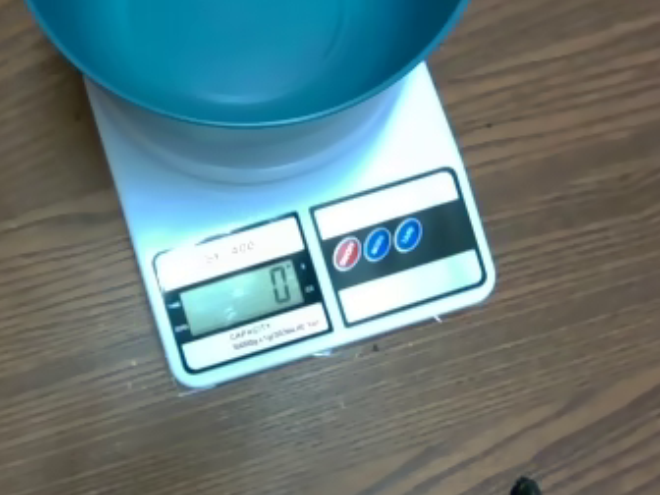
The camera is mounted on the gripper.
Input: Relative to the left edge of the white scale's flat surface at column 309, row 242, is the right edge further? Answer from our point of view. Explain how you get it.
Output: Normal (right, down, forward): x=0.20, y=-0.12, z=-0.97
Result: Yes.
